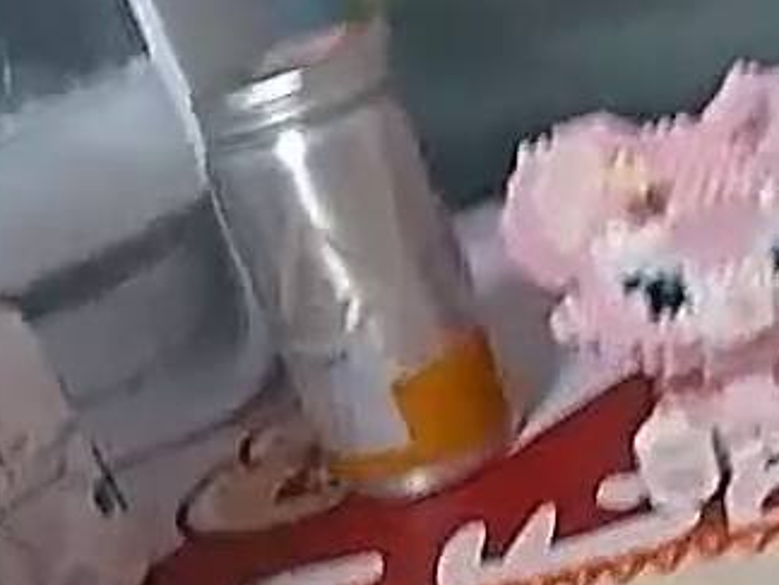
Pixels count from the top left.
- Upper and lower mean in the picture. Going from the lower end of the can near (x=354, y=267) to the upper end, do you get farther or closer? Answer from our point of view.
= closer
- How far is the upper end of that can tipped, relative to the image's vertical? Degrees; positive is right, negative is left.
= -19
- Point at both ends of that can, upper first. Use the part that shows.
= (x=278, y=45) and (x=432, y=491)
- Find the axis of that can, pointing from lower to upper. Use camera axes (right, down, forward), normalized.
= x=-0.32, y=-0.91, z=-0.25
